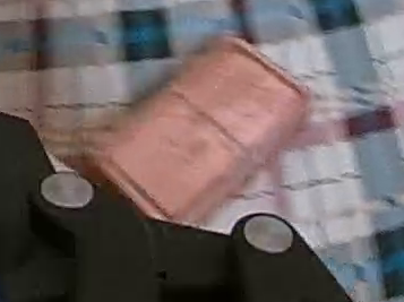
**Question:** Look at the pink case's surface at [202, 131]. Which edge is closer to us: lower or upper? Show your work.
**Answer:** Normal (right, down, forward): x=0.19, y=-0.50, z=-0.84
Result: Lower

